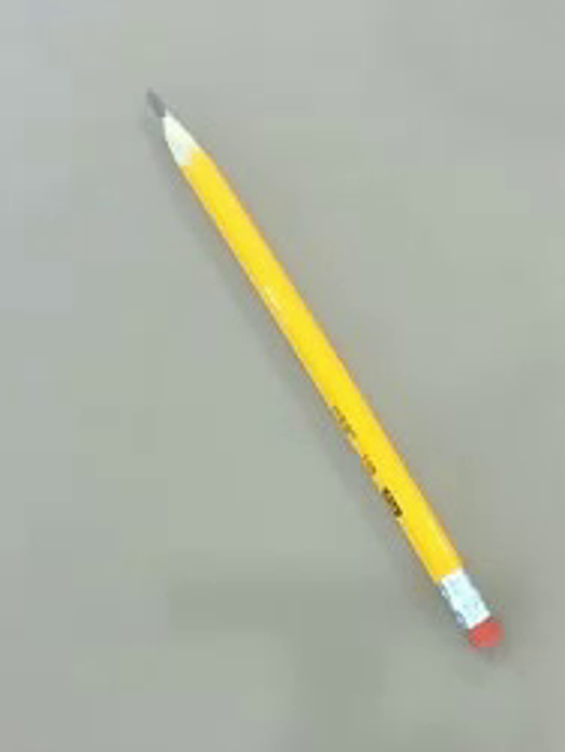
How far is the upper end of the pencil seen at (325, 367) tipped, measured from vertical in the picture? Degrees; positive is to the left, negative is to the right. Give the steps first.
Ends: upper (147, 94); lower (490, 647)
Result: 32
